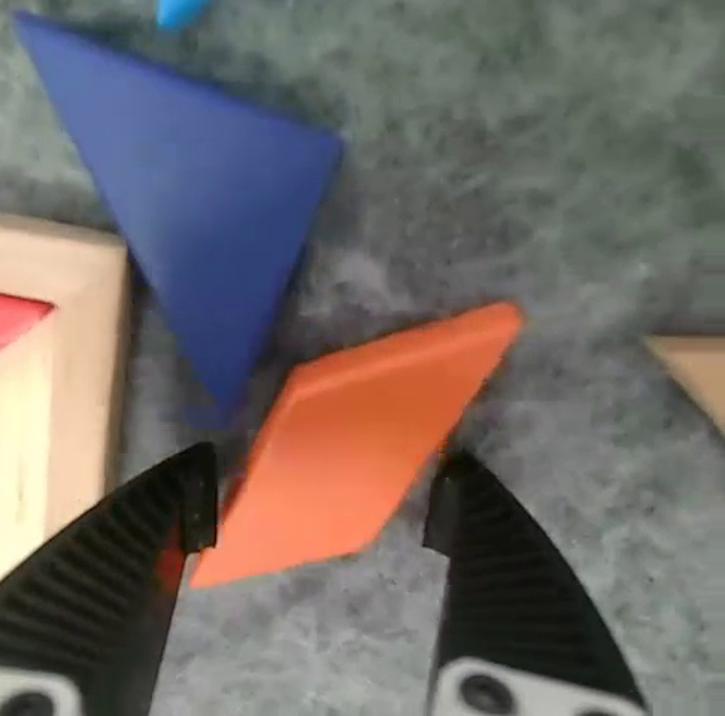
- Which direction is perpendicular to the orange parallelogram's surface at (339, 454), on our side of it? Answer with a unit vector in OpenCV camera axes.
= (0.14, 0.50, -0.85)
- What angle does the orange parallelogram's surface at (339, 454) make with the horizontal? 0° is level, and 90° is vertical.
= 12°
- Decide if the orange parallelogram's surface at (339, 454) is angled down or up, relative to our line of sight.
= down
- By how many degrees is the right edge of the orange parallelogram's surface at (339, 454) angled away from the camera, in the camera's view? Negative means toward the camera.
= 8
